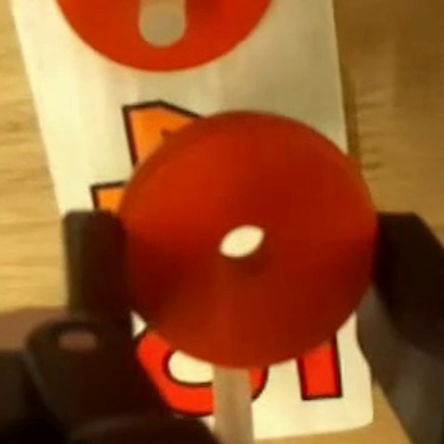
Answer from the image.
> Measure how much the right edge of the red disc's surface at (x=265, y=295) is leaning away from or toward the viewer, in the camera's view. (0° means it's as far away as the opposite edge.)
11 degrees away
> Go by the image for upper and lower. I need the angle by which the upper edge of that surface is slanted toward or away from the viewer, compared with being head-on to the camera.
21 degrees toward
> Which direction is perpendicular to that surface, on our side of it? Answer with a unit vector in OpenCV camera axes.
[0.15, 0.30, -0.94]
